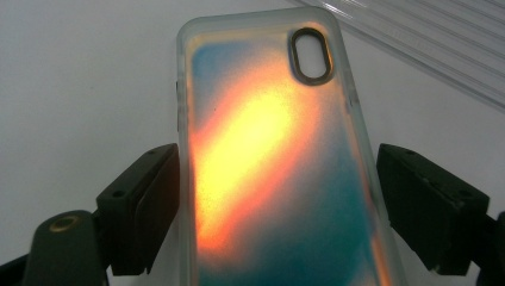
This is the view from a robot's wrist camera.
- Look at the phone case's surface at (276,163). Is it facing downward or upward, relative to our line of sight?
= upward
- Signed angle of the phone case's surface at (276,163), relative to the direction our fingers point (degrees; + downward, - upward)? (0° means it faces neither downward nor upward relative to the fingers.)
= -37
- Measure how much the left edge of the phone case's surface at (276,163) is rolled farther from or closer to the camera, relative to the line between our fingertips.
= 0 degrees
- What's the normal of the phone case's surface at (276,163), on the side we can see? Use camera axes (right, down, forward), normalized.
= x=0.00, y=-0.31, z=-0.95
